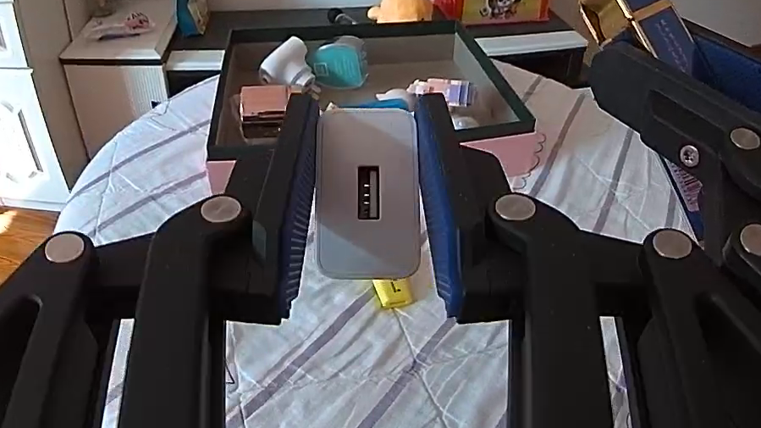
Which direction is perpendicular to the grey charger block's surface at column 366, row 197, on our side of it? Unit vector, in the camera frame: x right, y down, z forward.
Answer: [0.08, -0.02, -1.00]
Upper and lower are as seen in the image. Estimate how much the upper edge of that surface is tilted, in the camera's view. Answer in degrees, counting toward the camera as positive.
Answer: -3
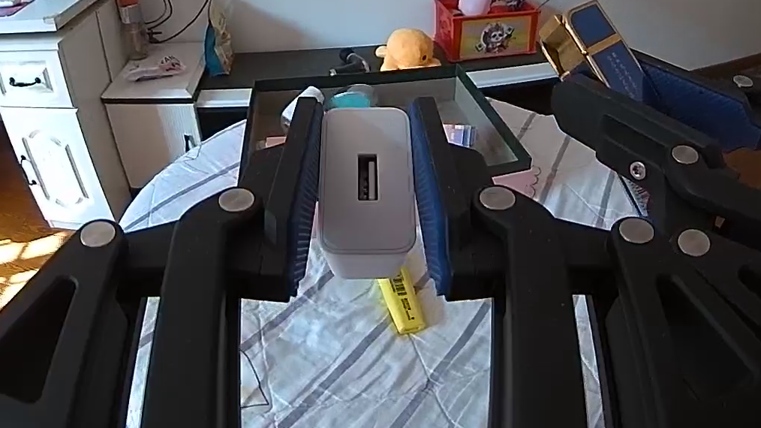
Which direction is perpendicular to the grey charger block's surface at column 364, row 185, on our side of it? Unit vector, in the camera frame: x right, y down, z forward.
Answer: [0.05, -0.17, -0.98]
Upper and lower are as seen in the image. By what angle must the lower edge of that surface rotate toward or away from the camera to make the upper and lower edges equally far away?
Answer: Turn it away from the camera by 14°.
